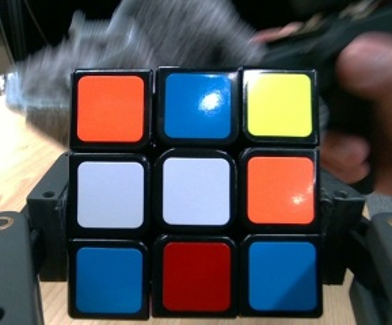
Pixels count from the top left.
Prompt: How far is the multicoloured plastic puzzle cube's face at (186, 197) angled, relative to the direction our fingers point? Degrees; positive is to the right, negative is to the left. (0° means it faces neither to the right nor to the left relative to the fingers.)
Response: -4

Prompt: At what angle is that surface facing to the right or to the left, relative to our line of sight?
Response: to the right by 3°

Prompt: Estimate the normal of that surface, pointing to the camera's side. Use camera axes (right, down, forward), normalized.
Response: (0.09, -0.01, -1.00)

